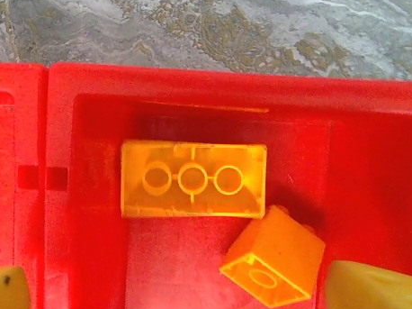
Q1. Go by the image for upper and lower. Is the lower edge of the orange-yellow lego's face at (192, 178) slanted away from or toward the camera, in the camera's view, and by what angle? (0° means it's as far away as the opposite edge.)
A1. away from the camera by 6 degrees

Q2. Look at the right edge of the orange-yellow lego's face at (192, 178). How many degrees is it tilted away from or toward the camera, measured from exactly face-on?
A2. away from the camera by 7 degrees

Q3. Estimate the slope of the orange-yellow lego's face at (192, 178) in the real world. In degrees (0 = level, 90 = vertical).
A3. 9 degrees

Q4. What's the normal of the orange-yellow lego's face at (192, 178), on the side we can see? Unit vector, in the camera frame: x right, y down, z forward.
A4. x=0.16, y=0.04, z=-0.99

